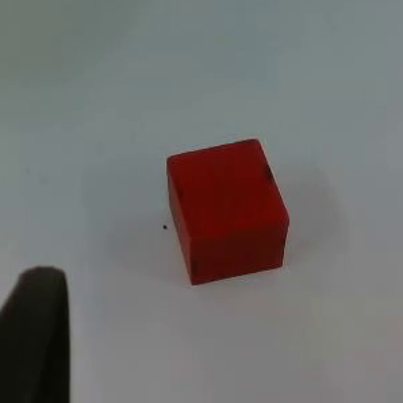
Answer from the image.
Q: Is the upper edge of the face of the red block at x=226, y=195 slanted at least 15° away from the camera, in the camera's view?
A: yep
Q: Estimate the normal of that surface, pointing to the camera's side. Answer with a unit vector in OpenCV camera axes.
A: [-0.02, -0.54, -0.84]
